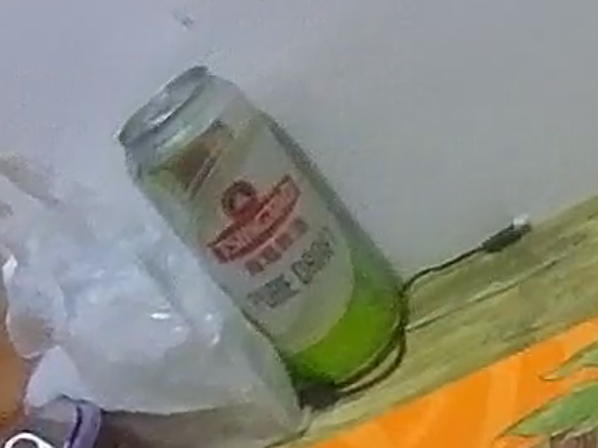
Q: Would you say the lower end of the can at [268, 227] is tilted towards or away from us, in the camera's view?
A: Away.
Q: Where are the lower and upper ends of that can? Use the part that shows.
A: [384, 360] and [156, 92]
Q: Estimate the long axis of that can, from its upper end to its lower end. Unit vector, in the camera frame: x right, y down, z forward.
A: x=0.61, y=0.71, z=0.35
